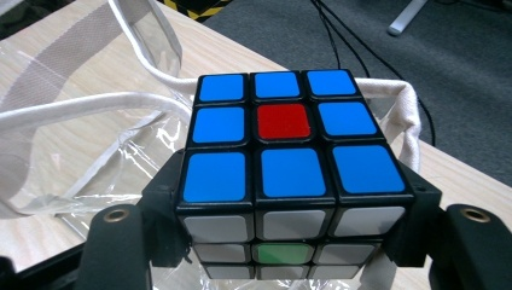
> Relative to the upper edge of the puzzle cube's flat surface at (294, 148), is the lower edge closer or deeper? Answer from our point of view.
closer
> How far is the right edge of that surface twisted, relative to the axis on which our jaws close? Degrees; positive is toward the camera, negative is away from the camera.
2
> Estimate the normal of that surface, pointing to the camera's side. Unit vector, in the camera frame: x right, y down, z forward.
(-0.03, -0.63, -0.77)
